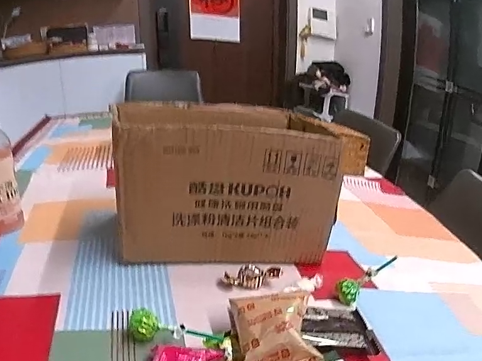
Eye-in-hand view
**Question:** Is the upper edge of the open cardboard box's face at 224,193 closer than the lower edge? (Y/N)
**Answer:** Y

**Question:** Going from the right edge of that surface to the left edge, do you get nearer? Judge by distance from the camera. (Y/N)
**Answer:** Y

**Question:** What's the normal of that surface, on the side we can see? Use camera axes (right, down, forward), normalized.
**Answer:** [0.25, 0.36, -0.90]

